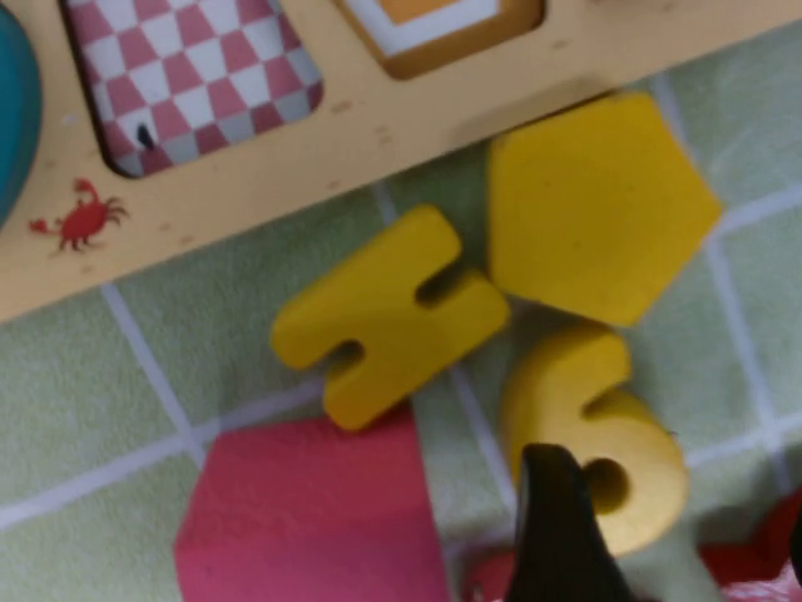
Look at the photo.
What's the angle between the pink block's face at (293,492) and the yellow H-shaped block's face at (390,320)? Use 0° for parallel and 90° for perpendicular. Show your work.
Normal (right, down, forward): (-0.18, -0.93, -0.31)
Other normal: (0.02, 0.23, -0.97)
Result: 86°
